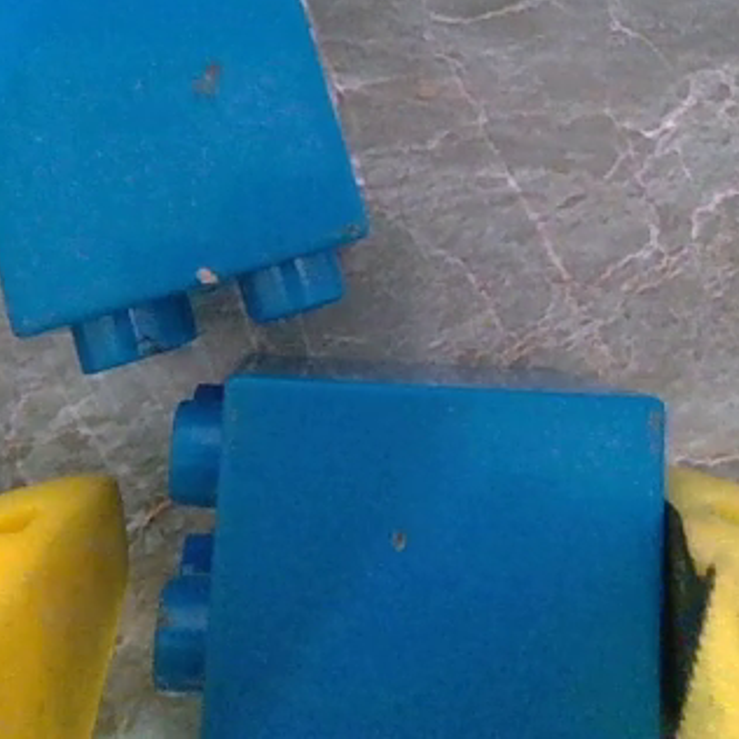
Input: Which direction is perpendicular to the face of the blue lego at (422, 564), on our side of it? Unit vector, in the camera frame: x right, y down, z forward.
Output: (0.05, 0.07, -1.00)
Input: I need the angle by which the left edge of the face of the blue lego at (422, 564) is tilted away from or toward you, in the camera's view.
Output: Toward by 6°.
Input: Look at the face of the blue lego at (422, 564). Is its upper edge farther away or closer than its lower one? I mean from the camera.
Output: Closer.
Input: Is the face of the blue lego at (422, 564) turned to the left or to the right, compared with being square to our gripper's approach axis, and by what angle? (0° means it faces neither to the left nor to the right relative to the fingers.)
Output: Right by 4°.
